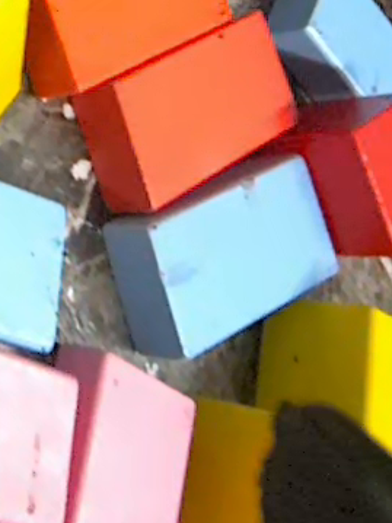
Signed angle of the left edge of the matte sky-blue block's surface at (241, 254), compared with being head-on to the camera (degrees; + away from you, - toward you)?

-51

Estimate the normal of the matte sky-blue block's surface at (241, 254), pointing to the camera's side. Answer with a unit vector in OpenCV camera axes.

[0.76, 0.00, -0.65]

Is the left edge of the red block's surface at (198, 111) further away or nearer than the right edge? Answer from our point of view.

Nearer

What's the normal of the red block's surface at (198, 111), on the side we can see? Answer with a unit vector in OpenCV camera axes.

[0.76, 0.00, -0.65]

